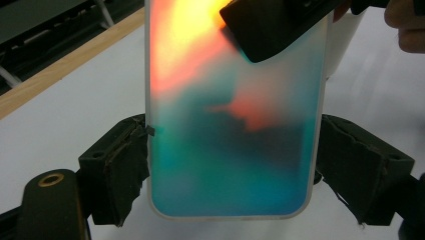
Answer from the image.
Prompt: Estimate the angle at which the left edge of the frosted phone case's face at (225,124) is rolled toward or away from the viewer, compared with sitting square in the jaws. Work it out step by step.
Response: Normal (right, down, forward): (0.00, 0.20, -0.98)
Line between the fingertips: (1.00, 0.01, 0.00)
Result: 0°.

